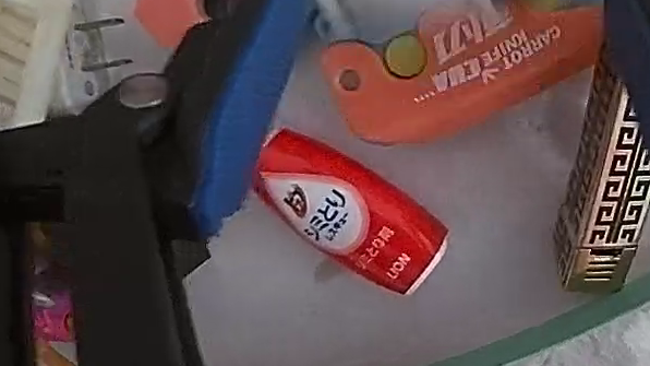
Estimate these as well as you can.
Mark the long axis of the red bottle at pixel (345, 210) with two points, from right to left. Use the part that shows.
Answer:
(431, 271) and (263, 145)
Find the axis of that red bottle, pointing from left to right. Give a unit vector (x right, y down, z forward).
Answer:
x=0.77, y=0.63, z=-0.08
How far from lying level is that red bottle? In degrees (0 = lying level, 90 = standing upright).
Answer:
0°
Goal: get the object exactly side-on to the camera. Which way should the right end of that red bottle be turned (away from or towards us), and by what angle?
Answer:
turn it away from us by 2°
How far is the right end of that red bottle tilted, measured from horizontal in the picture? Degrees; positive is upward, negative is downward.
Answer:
-37
